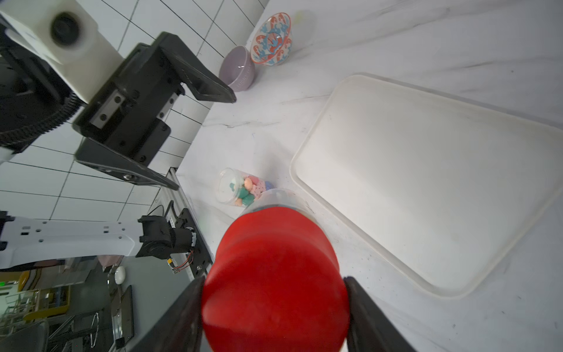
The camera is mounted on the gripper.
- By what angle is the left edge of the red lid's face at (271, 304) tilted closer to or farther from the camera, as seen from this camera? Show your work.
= Normal (right, down, forward): (-0.05, -0.15, -0.99)
Result: 6° farther
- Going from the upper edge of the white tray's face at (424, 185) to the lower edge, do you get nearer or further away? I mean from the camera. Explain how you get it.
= Normal (right, down, forward): (-0.56, -0.21, -0.80)
Result: Nearer
